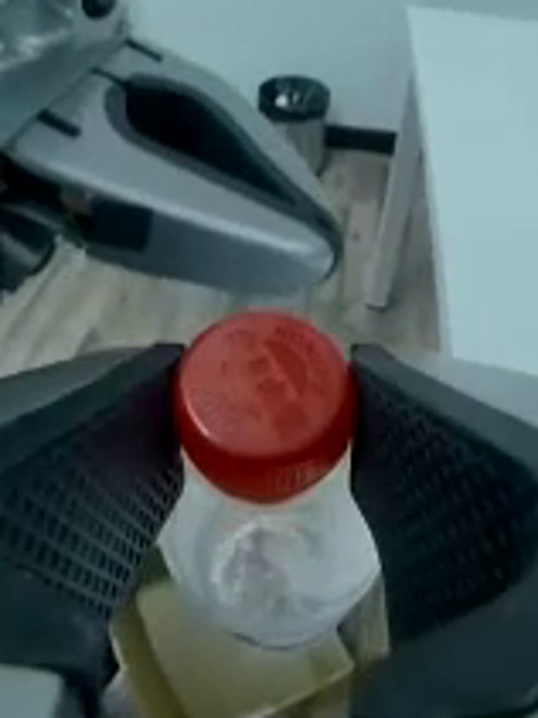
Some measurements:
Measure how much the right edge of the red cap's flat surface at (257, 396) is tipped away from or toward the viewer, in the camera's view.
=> 1° away.
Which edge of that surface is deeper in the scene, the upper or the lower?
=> Upper.
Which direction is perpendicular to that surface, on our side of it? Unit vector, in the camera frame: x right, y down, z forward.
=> (0.03, -0.38, -0.92)
